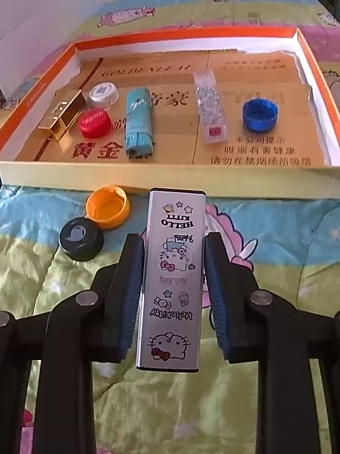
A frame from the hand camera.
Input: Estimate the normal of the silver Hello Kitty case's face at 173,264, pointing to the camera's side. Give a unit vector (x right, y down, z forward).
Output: [0.02, -0.33, -0.94]
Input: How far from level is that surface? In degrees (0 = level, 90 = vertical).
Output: 16°
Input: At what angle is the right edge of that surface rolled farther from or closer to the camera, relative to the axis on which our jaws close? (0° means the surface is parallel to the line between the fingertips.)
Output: 2° farther
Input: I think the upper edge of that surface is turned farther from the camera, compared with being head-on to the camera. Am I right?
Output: Yes
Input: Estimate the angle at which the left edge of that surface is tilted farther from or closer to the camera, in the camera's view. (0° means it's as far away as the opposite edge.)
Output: 2° closer
